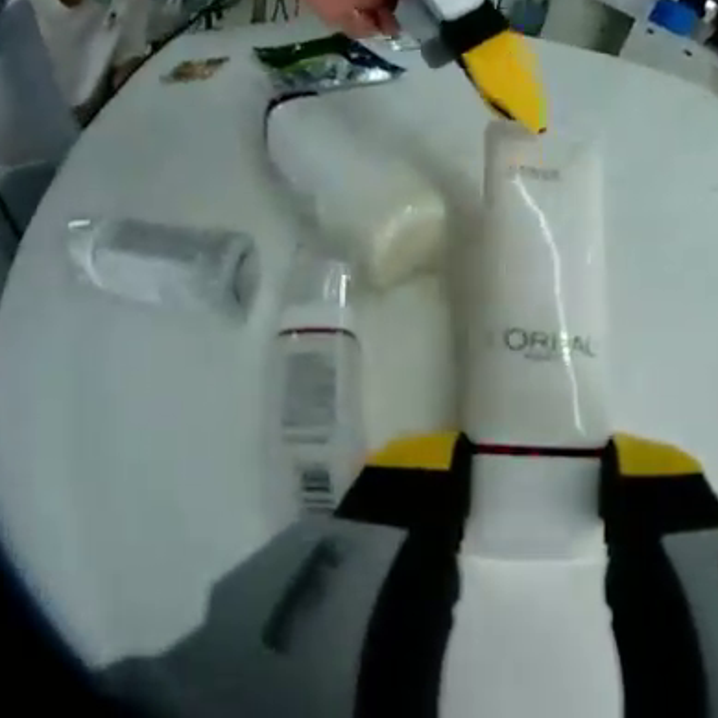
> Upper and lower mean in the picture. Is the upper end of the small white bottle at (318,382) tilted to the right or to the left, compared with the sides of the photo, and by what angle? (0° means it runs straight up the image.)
2 degrees to the left
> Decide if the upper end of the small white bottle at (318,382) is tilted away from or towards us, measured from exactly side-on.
Away from us
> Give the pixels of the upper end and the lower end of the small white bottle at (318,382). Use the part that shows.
(322,250) and (332,512)
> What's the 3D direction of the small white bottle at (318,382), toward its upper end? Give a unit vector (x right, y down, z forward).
[-0.05, -0.89, 0.46]
